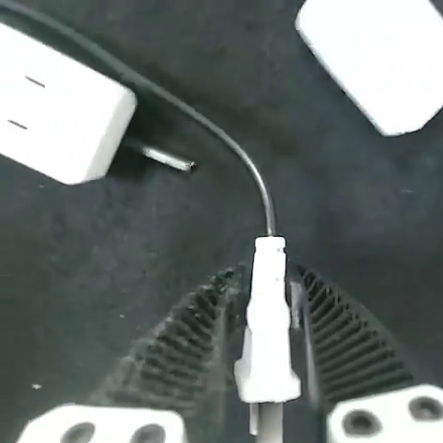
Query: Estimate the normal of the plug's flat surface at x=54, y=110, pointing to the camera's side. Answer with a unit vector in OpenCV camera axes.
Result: [-0.01, 0.13, -0.99]
